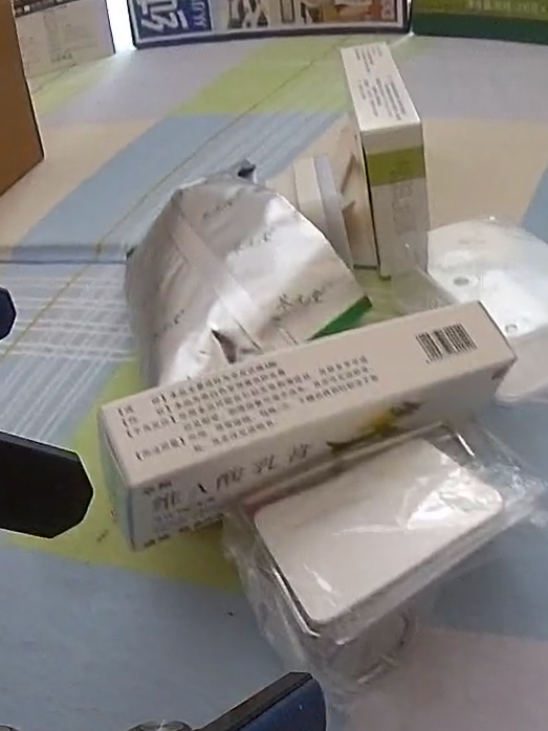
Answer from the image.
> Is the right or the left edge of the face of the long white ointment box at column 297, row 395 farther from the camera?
the right edge
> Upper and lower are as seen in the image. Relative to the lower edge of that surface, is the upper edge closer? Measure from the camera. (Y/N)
N
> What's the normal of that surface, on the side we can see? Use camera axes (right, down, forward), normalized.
(0.14, -0.63, -0.77)
